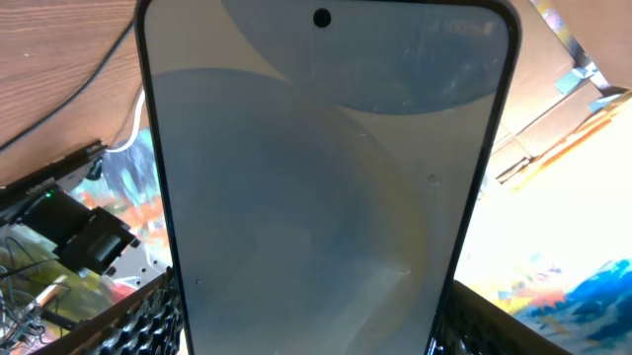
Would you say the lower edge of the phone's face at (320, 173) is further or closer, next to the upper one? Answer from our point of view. further
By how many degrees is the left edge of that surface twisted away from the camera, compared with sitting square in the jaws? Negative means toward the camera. 3
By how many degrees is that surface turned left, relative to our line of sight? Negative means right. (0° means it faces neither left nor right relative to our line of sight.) 3
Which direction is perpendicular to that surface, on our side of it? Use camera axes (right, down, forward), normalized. x=-0.06, y=0.39, z=-0.92
